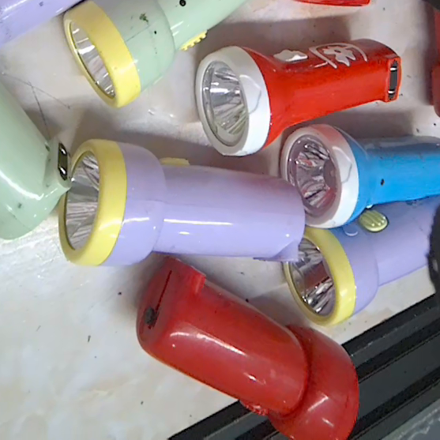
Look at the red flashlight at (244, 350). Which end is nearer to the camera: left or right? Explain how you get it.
Ends: left (142, 297); right (358, 409)
Axis, right to left (right, down, forward): [-0.74, -0.38, -0.56]
Result: The left end.

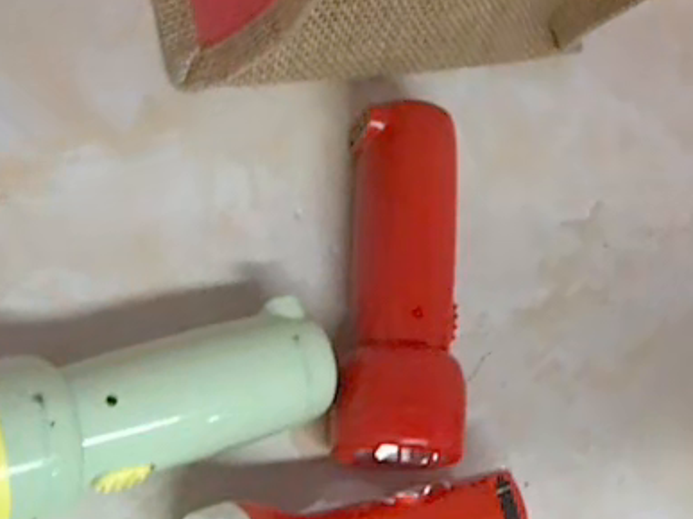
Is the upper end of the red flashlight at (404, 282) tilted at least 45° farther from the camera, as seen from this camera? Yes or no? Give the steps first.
Ends: upper (407, 101); lower (402, 465)
Axis, lower to upper (right, down, forward): [0.03, -0.93, 0.36]
Result: No.

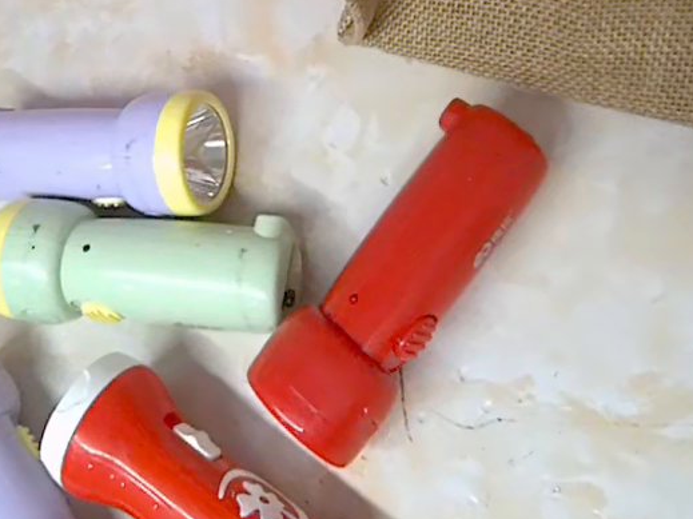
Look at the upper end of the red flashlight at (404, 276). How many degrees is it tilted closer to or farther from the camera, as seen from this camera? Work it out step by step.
Ends: upper (518, 126); lower (287, 429)
Axis, lower to upper (right, down, forward): [0.64, -0.77, 0.05]
Result: Farther from the camera by 5°.

